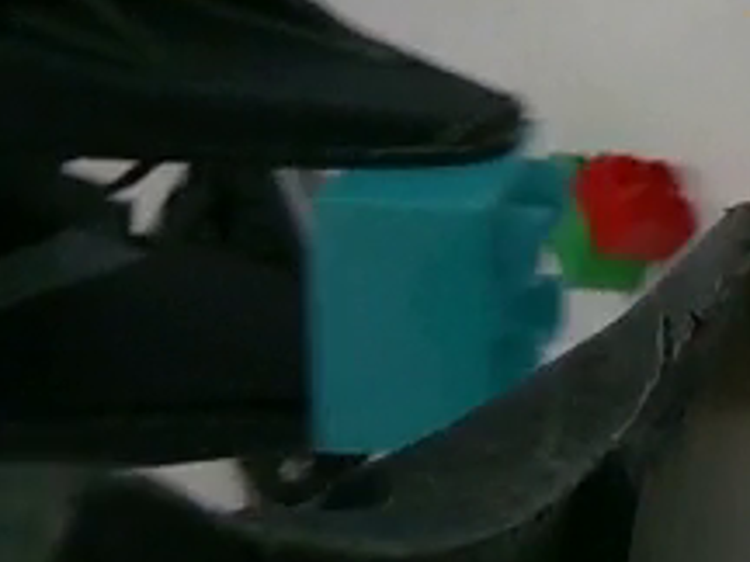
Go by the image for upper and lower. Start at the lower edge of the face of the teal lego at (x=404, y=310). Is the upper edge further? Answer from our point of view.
No
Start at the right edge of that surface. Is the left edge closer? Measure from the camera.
No
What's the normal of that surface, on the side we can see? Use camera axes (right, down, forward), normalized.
[-0.24, 0.41, -0.88]
